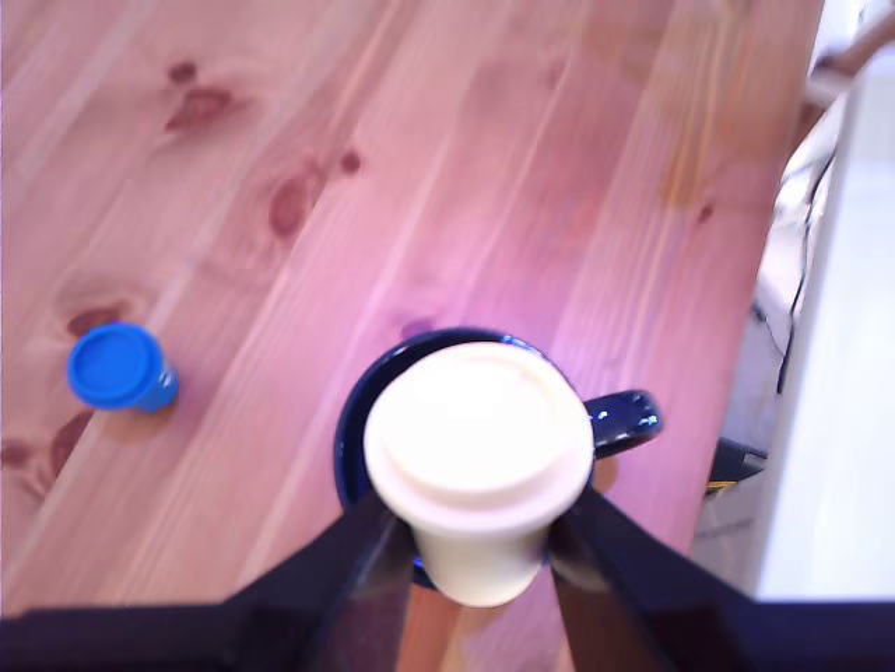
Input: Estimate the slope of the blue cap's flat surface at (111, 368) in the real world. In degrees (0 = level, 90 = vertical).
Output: 2°
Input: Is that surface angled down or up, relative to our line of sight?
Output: up
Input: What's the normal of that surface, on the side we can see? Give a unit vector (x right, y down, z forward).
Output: [0.06, -0.31, -0.95]
